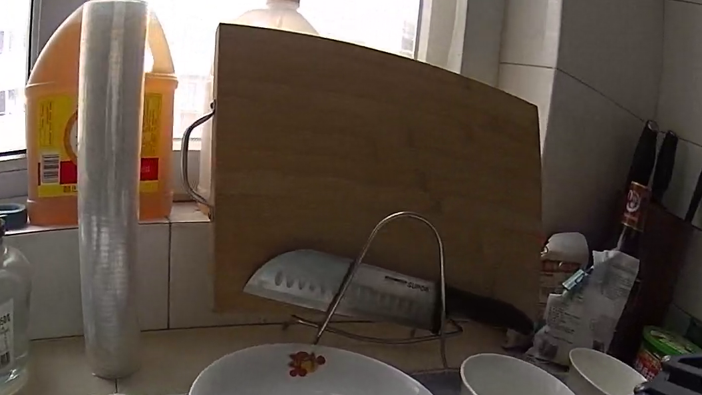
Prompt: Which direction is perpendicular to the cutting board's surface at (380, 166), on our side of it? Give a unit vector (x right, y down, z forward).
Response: x=0.45, y=-0.13, z=-0.88

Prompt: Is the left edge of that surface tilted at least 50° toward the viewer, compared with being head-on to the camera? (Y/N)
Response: N

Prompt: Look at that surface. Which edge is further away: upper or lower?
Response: Upper.

